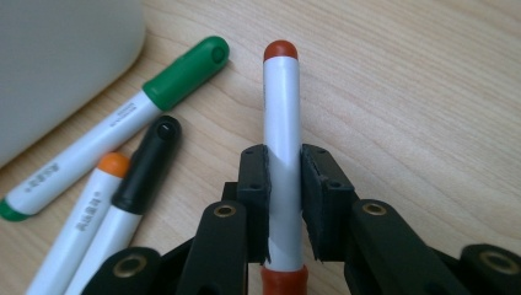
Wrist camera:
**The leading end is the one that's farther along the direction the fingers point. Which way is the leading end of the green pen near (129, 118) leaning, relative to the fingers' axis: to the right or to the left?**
Right

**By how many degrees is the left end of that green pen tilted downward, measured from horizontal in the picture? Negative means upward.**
38

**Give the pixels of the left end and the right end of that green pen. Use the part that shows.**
(2, 216) and (227, 43)

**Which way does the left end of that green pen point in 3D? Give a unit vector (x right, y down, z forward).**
x=-0.77, y=0.63, z=-0.07

